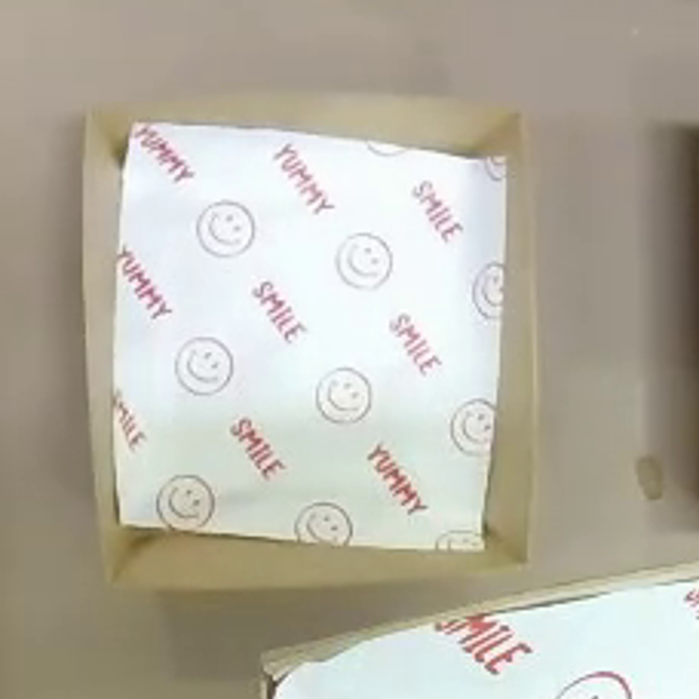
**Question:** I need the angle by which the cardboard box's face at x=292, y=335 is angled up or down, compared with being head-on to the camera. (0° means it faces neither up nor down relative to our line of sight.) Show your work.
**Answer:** Normal (right, down, forward): x=0.12, y=-0.05, z=-0.99
Result: 4 degrees up

